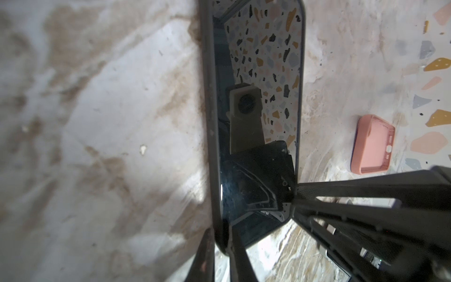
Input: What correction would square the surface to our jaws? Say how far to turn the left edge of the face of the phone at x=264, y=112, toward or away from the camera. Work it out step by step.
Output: Normal (right, down, forward): [0.46, 0.11, -0.88]
Line between the fingertips: [1.00, 0.00, 0.03]
Result: turn it 26° away from the camera
